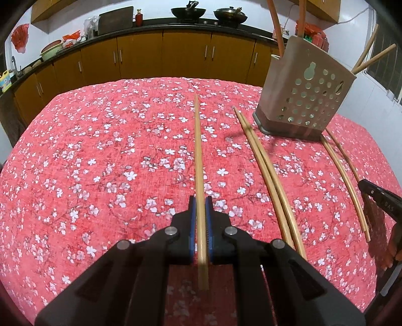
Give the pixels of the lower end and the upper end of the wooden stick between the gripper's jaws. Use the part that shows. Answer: (204, 290) and (196, 94)
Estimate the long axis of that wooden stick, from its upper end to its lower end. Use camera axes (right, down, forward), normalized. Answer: (0.04, 0.76, -0.65)
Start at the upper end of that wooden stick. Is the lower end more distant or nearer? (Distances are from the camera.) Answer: Nearer.
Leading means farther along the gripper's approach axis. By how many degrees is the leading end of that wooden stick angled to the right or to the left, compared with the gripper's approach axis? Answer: 2° to the left.
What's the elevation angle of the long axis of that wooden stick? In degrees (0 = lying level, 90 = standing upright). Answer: 2°.
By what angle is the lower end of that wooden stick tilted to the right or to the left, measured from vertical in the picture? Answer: 2° to the right.
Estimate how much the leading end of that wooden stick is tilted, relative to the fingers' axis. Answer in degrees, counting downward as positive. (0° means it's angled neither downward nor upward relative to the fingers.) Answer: -34
